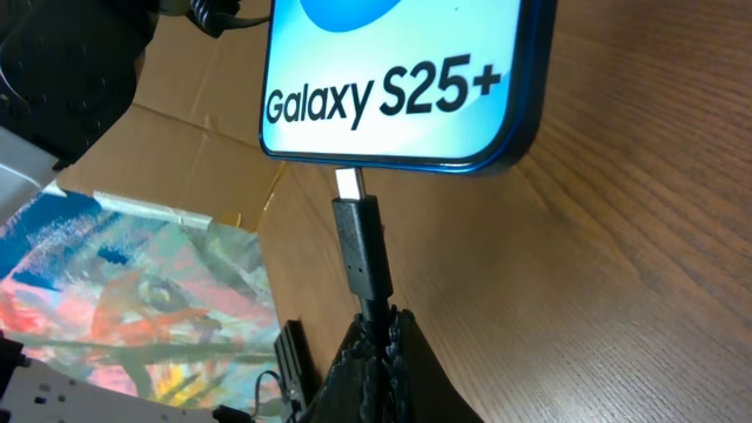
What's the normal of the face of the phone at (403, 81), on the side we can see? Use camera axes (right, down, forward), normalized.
[-0.69, -0.05, -0.72]
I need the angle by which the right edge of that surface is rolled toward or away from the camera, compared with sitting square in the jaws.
44 degrees toward.
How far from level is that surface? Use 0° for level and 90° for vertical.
16 degrees.
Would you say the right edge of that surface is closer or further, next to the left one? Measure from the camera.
Closer.
